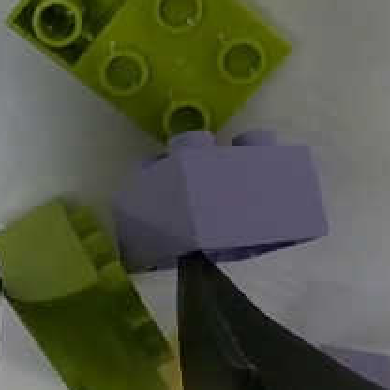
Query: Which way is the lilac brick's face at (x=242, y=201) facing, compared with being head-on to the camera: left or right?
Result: right
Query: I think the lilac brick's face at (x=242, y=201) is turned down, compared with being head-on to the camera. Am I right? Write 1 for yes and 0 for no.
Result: 0
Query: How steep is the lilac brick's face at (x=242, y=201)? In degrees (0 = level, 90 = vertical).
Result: 51 degrees
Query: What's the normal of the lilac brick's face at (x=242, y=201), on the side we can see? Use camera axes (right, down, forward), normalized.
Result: x=0.59, y=-0.25, z=-0.77
